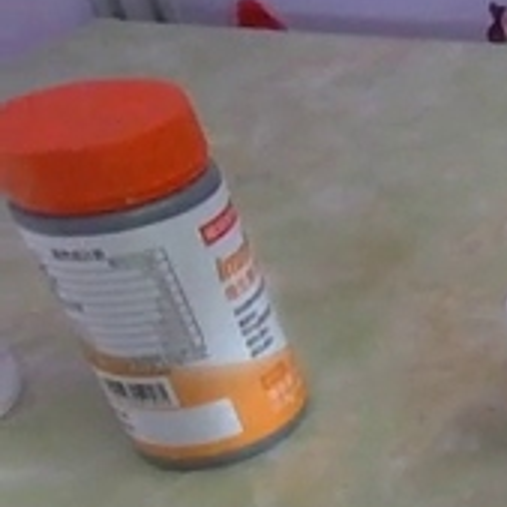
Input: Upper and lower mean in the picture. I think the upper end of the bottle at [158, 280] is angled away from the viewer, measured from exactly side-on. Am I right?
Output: no
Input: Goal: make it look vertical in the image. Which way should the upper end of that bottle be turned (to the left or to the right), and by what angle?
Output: turn it 22° to the right
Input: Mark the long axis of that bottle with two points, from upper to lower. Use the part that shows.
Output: [79, 82] and [231, 460]
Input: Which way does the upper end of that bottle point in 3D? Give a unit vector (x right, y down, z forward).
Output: (-0.24, -0.89, -0.38)
